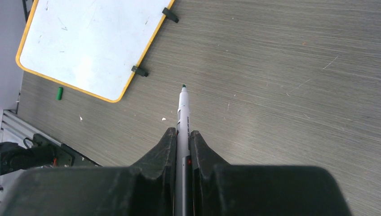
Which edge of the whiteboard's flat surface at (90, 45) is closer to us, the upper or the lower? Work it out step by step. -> Normal (right, down, forward): x=0.34, y=0.48, z=-0.81
Result: the upper edge
